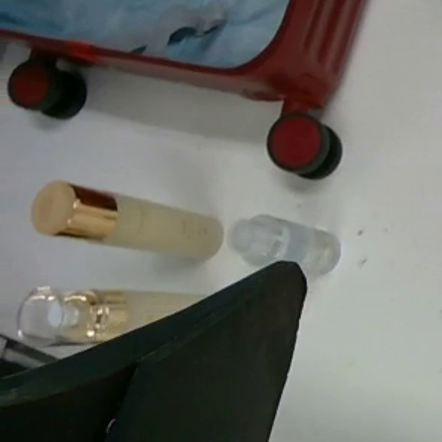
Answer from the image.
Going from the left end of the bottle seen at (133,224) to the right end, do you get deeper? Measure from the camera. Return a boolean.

True

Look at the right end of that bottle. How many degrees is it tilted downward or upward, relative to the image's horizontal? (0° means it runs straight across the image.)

11° down.

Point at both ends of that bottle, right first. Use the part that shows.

(221,241) and (33,204)

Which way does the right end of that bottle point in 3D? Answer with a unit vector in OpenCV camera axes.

(0.60, 0.17, 0.78)

